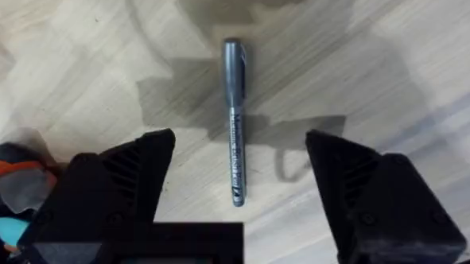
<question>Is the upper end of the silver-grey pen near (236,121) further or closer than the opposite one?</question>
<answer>Closer.</answer>
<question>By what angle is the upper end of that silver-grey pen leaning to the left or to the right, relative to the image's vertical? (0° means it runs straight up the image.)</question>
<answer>Left by 2°.</answer>
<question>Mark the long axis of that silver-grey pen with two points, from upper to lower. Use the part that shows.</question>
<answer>(233,38) and (238,206)</answer>
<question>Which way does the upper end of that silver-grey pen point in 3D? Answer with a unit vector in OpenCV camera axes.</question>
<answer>[-0.03, -0.85, -0.52]</answer>
